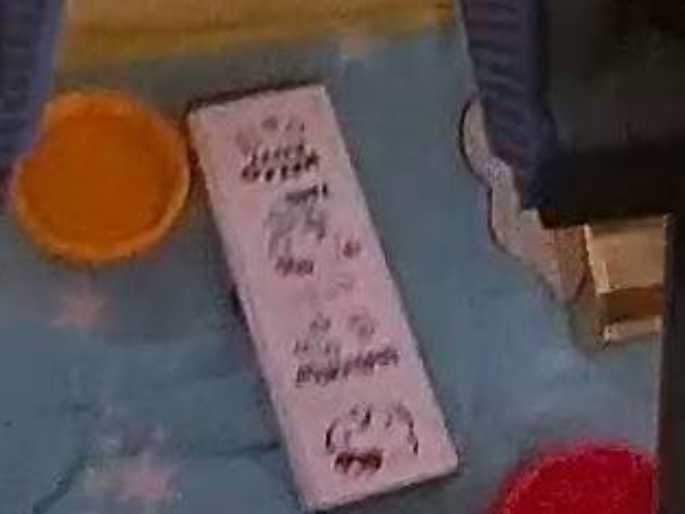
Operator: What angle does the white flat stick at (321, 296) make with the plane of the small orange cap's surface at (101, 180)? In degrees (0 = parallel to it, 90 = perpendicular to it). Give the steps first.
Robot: Ends: lower (391, 496); upper (254, 90)
Axis, upper to lower (right, down, forward): [0.30, 0.94, -0.17]
Other normal: [0.23, -0.04, -0.97]
Result: 12°
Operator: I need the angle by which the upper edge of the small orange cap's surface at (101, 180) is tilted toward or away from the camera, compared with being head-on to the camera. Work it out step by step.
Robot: Normal (right, down, forward): [0.23, -0.04, -0.97]
Result: 5° away
